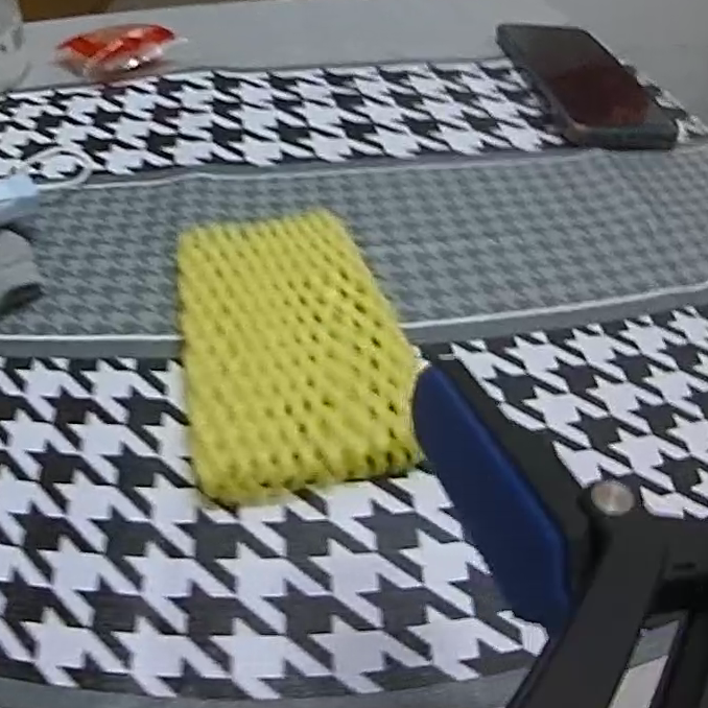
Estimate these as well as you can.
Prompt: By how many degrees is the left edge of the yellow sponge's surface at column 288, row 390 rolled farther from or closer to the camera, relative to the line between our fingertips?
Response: 9 deg farther

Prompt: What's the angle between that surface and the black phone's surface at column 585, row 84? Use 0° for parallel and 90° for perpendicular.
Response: 0 deg

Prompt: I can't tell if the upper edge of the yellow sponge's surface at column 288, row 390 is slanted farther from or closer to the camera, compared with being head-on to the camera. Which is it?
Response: Farther

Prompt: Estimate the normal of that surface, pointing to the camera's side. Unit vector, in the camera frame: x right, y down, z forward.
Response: (0.05, -0.66, -0.75)

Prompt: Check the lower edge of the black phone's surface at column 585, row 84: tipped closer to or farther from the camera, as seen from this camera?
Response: Closer

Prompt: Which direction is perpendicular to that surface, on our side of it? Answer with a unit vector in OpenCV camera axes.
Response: (0.06, -0.66, -0.75)

